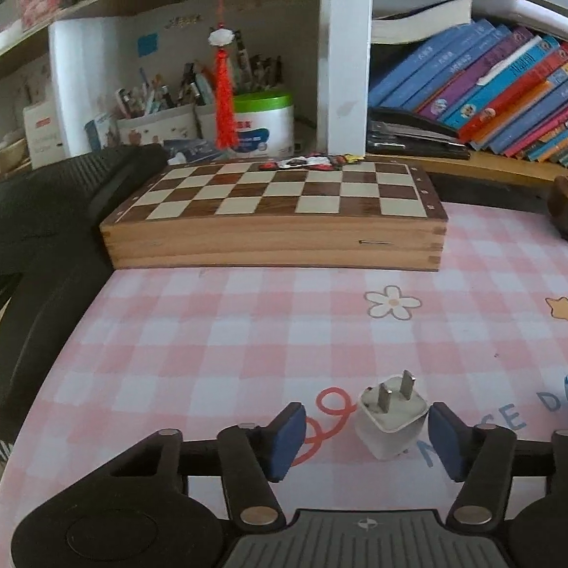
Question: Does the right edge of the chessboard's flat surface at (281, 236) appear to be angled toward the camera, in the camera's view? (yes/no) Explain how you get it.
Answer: Normal (right, down, forward): (-0.15, 0.54, -0.83)
Result: yes

